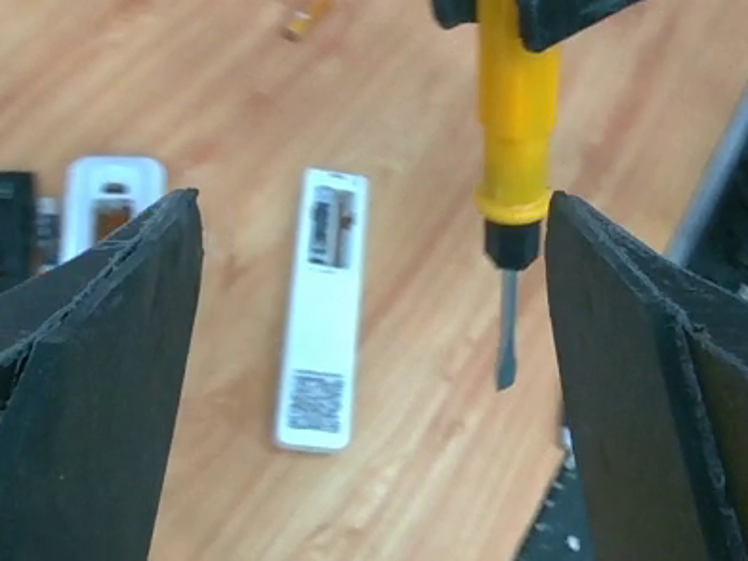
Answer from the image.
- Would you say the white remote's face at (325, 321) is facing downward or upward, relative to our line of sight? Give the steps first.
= Normal (right, down, forward): [0.19, -0.33, -0.93]
Result: upward
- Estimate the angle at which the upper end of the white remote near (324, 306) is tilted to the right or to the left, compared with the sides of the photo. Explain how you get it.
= Ends: upper (341, 170); lower (306, 452)
Result: to the right by 7 deg
